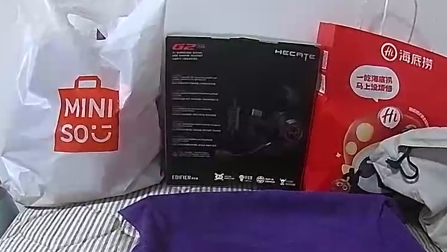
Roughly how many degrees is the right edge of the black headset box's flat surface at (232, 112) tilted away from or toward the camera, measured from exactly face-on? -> 2 degrees away from the camera.
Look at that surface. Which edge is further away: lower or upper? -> The lower edge.
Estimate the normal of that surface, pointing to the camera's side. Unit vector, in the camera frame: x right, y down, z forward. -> x=0.01, y=0.27, z=-0.96
